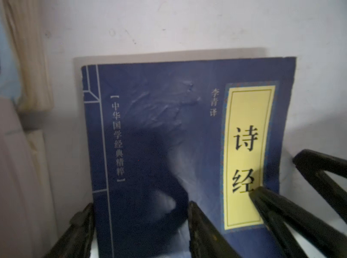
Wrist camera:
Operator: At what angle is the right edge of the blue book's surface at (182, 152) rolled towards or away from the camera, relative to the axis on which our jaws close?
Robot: 8° away
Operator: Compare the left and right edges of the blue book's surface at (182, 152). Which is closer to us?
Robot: left
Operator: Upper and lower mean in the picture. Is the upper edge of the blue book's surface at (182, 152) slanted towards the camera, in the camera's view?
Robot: yep
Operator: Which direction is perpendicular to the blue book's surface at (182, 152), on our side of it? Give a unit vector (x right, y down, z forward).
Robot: x=0.36, y=0.13, z=-0.92
